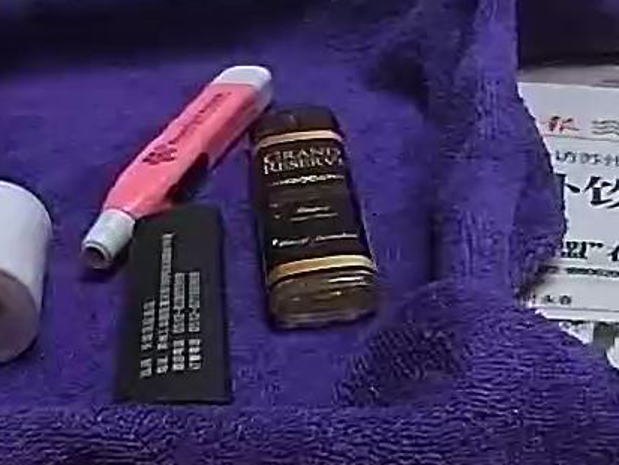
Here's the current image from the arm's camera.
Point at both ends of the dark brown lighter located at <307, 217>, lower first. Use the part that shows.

<322, 325> and <293, 109>

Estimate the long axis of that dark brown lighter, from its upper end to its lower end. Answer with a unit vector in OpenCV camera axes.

x=0.08, y=0.57, z=-0.81

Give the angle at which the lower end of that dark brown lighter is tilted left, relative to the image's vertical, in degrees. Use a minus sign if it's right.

-8

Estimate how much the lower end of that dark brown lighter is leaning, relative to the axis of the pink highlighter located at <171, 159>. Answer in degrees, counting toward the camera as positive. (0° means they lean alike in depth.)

8

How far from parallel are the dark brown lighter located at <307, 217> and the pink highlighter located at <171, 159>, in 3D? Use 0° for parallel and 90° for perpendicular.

28°

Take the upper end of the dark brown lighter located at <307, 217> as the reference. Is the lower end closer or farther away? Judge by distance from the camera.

closer

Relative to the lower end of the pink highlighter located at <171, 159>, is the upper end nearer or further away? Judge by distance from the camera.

further away

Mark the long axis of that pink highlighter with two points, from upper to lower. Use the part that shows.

<265, 67> and <81, 256>

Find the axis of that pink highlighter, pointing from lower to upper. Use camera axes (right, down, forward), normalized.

x=0.39, y=-0.56, z=0.73

